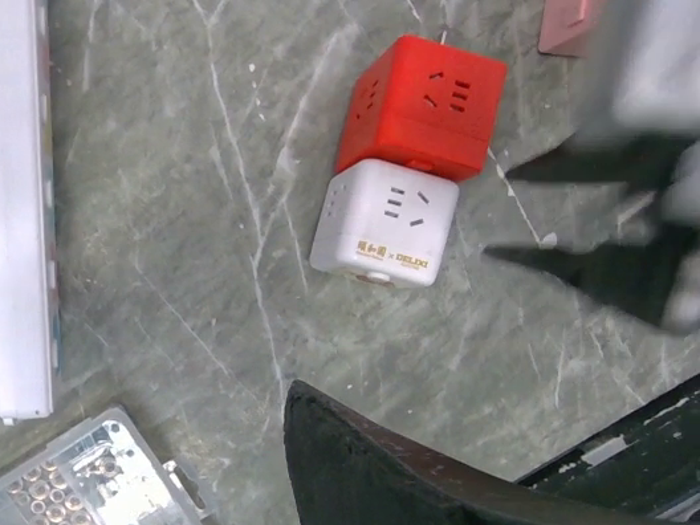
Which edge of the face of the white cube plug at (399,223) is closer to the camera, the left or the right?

left

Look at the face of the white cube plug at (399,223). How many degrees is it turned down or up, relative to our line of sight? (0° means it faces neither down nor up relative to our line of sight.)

up by 5°

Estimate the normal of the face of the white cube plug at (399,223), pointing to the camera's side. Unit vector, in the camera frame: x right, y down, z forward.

[0.42, -0.03, -0.91]

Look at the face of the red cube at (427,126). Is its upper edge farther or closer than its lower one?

farther

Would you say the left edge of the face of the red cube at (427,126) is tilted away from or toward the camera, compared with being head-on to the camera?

toward

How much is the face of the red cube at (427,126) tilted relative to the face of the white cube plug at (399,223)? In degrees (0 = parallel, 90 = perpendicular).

5°

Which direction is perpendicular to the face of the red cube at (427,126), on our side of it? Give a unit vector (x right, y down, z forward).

[0.37, -0.09, -0.92]

